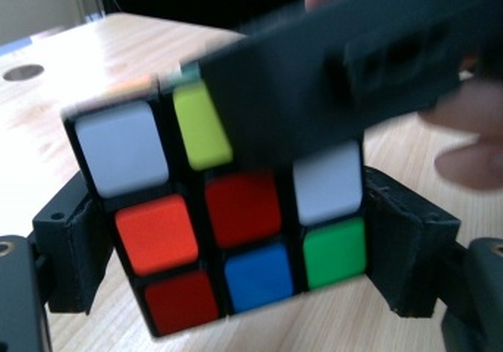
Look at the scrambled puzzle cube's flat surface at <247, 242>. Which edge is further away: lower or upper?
Lower
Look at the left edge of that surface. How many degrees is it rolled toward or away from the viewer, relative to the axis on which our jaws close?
Toward by 4°
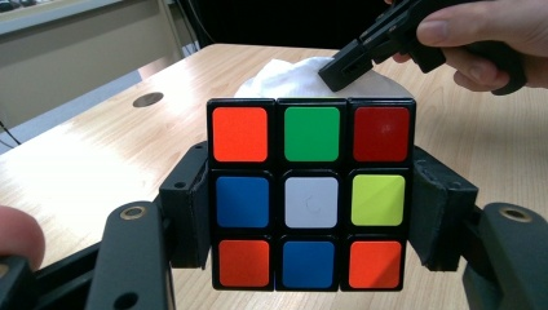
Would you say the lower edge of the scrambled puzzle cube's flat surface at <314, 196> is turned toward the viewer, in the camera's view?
No
